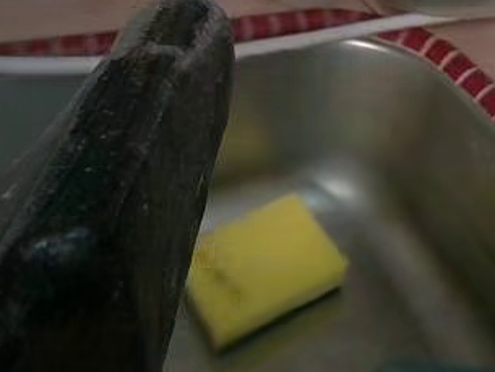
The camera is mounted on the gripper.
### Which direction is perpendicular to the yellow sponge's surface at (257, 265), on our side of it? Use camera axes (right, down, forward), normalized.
(0.04, -0.62, -0.78)

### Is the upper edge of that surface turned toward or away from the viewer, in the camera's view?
away

